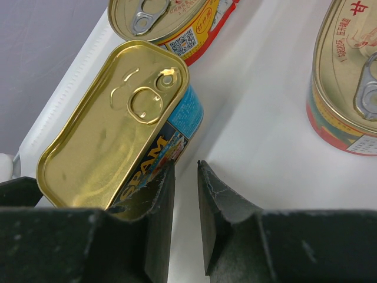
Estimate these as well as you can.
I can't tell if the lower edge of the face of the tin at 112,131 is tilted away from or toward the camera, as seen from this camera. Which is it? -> toward the camera
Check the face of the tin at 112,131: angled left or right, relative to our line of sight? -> left
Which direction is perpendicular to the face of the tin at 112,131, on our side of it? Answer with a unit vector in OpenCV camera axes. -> [-0.28, -0.24, -0.93]
